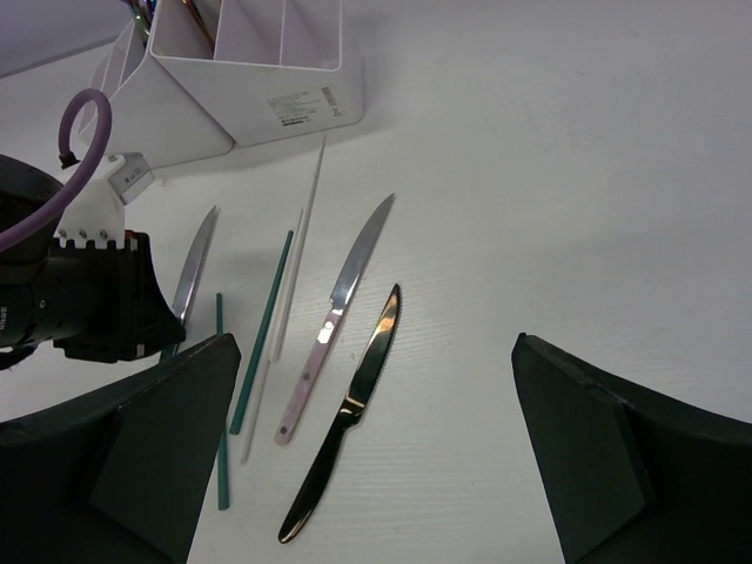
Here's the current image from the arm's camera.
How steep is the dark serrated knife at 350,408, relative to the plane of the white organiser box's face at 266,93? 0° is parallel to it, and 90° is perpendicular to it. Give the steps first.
Ends: lower 286,545; upper 406,288
Axis, upper to lower (right, down, forward): (-0.42, 0.88, -0.20)
Other normal: (0.02, 0.94, -0.33)
Result: 63 deg
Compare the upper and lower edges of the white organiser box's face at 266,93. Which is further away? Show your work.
Normal (right, down, forward): (0.02, 0.94, -0.33)
Result: Lower
